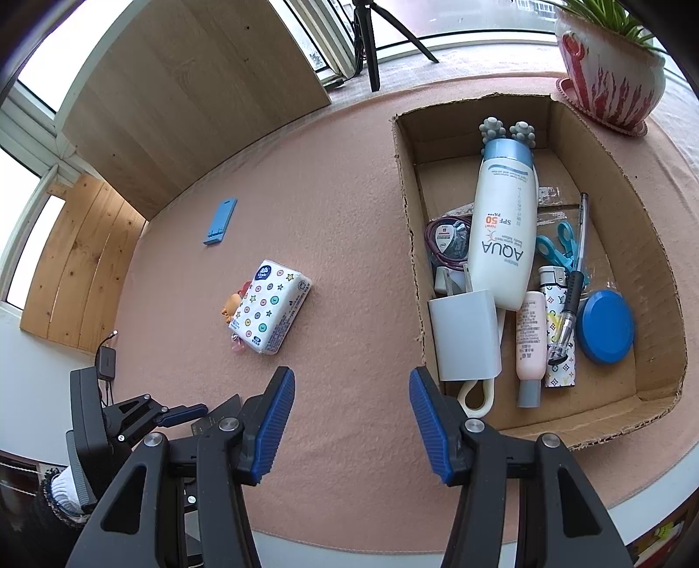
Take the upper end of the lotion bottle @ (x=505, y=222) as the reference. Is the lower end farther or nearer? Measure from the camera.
Nearer
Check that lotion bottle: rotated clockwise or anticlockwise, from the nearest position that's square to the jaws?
Clockwise
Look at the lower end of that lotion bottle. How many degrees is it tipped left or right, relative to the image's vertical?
Left by 4°
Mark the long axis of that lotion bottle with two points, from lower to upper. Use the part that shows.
(x=493, y=307) and (x=506, y=138)
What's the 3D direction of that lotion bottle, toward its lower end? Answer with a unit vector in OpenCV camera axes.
[-0.31, 0.92, -0.23]
